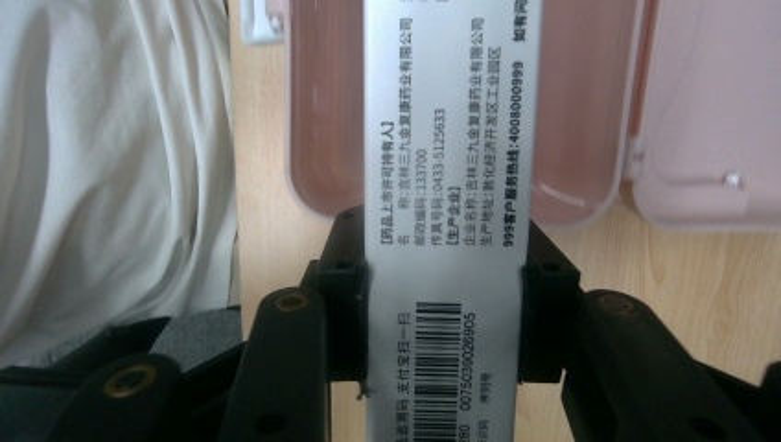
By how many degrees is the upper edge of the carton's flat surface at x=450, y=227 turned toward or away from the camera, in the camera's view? toward the camera by 12°
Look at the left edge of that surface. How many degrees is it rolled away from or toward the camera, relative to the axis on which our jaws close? away from the camera by 2°
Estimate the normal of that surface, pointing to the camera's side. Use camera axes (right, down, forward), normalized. (-0.03, 0.19, -0.98)
